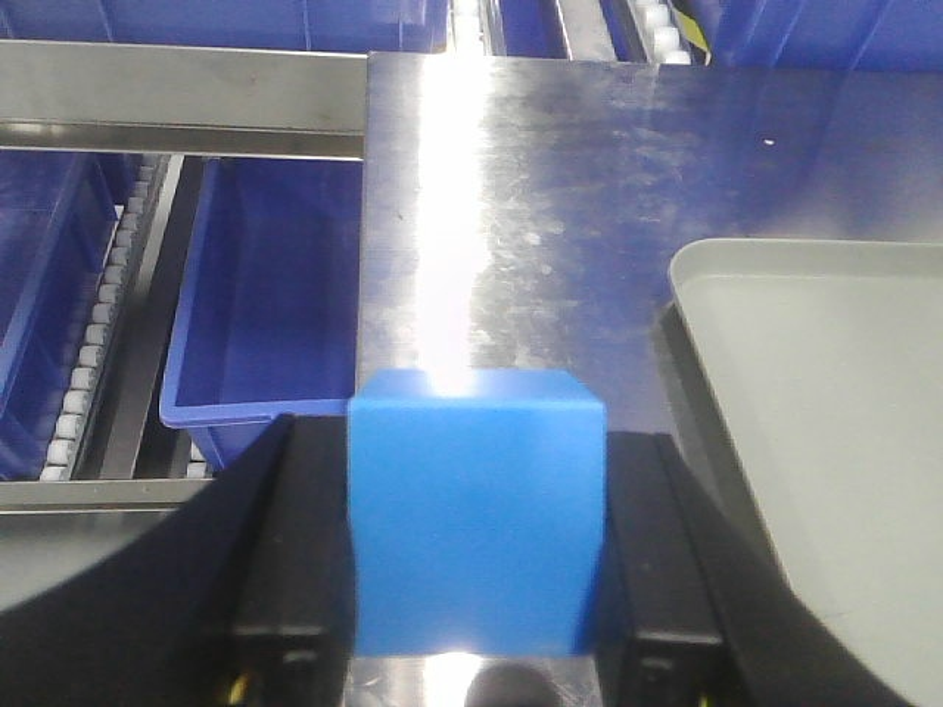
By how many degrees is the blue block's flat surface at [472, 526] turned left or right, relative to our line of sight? 3 deg right.
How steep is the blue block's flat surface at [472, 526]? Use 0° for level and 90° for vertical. 55 deg.
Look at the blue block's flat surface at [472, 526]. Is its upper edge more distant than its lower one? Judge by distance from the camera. No.
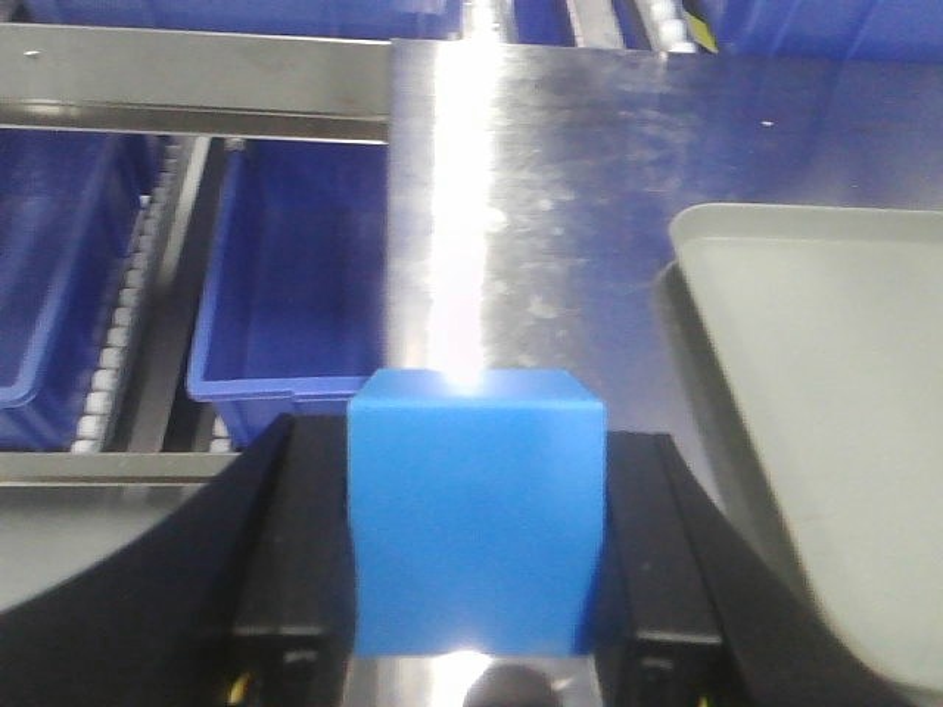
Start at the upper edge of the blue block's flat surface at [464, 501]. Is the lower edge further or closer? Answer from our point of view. Further.
